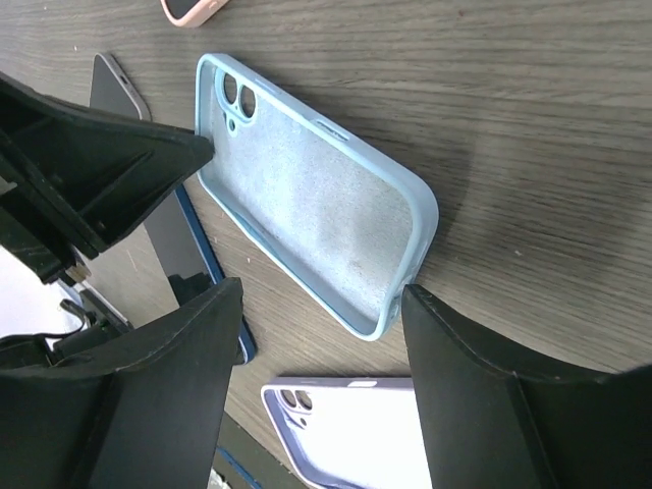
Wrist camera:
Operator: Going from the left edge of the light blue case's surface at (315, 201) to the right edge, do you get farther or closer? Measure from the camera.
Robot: Closer.
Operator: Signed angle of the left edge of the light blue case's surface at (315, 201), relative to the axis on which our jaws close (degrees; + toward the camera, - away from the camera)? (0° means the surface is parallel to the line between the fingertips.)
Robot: -45
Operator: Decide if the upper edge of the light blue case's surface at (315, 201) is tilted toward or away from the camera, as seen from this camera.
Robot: Toward.
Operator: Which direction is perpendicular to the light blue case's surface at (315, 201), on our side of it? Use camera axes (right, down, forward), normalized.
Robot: [-0.71, 0.29, -0.64]
